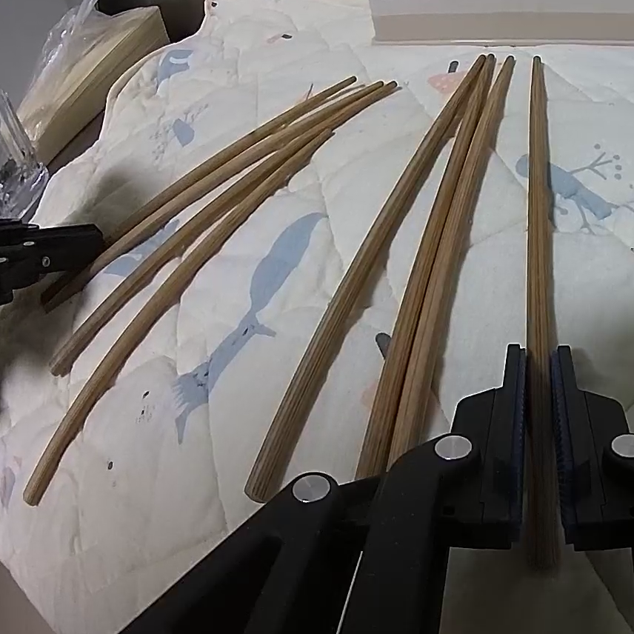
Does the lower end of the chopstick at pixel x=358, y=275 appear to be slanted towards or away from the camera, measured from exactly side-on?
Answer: towards
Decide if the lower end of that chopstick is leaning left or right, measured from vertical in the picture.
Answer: left
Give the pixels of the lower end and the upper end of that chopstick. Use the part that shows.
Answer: x=258, y=503 and x=486, y=58
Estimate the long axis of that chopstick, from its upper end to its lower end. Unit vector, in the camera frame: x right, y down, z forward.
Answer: x=-0.44, y=0.82, z=-0.36
